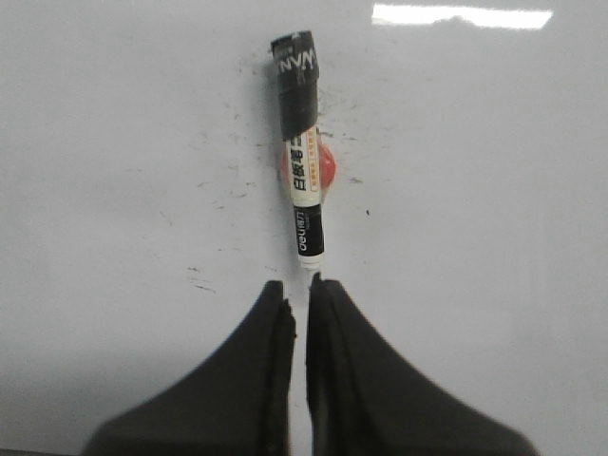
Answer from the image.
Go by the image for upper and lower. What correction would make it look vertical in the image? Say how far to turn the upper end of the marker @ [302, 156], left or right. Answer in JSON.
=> {"turn": "right", "degrees": 4}
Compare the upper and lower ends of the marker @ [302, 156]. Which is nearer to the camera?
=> Upper
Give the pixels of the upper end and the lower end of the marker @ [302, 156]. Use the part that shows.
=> [293, 32] and [311, 272]
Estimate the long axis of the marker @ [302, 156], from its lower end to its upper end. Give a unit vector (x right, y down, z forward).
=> x=-0.07, y=-0.91, z=-0.40
